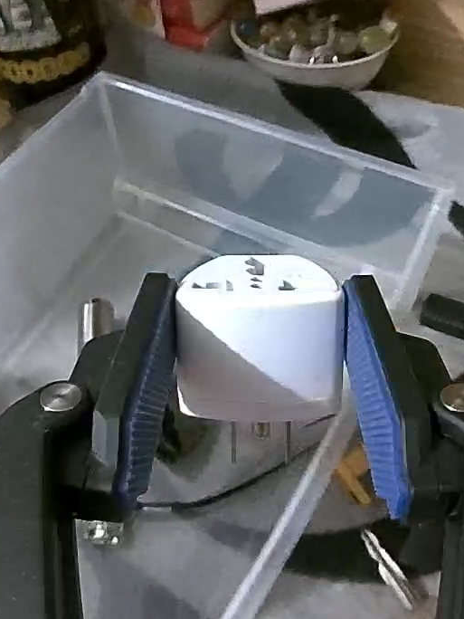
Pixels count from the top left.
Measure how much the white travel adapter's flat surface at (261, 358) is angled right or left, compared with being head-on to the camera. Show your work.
Normal (right, down, forward): (-0.09, 0.42, -0.90)
Result: 3 degrees left

